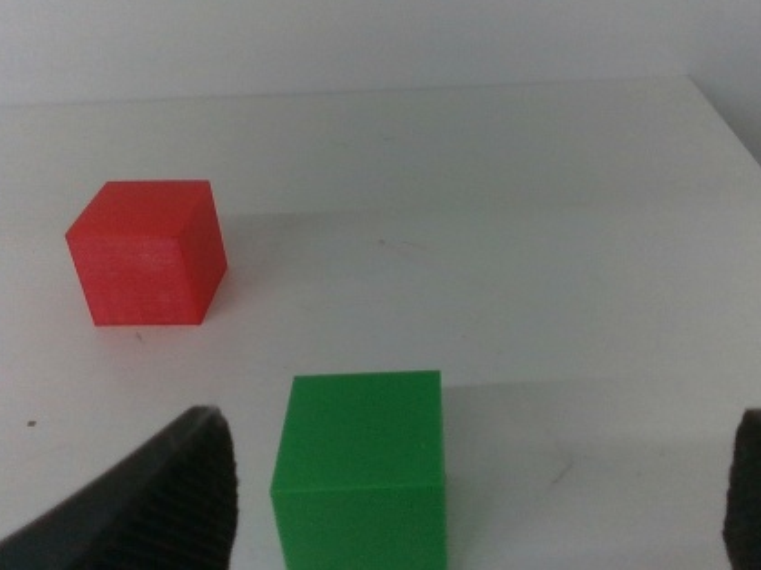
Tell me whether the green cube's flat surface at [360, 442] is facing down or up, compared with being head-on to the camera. up
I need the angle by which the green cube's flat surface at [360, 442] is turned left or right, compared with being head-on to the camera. 8° left
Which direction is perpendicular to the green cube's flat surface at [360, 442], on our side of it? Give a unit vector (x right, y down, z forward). [-0.08, -0.81, -0.58]
